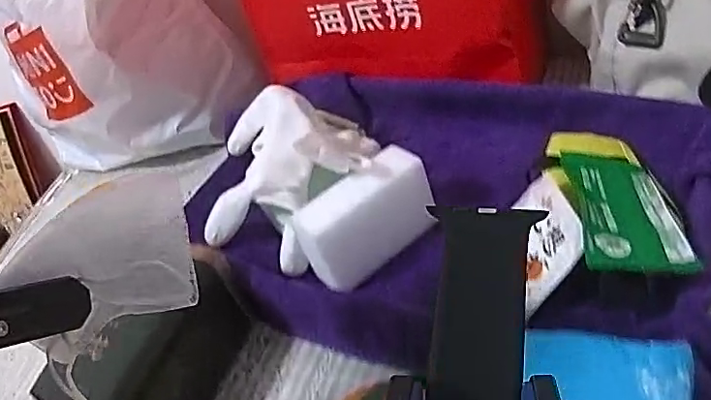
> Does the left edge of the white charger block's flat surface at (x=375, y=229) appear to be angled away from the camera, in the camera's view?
no
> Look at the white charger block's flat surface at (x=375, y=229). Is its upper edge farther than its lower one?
no
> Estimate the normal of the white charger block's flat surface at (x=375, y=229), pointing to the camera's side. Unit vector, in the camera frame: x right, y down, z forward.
[0.55, 0.31, -0.78]
